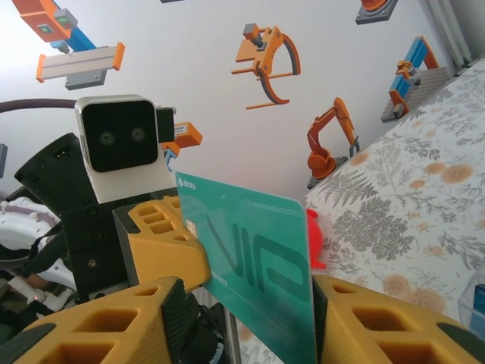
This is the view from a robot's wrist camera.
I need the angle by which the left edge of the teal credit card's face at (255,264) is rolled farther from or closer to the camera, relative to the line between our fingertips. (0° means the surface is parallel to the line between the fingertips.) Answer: 56° farther
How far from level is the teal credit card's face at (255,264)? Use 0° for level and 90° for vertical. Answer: 57°
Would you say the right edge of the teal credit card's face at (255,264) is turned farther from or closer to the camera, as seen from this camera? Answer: closer
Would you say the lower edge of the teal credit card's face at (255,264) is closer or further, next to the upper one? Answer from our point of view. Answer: further
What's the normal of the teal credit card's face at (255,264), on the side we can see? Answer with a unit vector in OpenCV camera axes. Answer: x=-0.83, y=0.22, z=-0.51
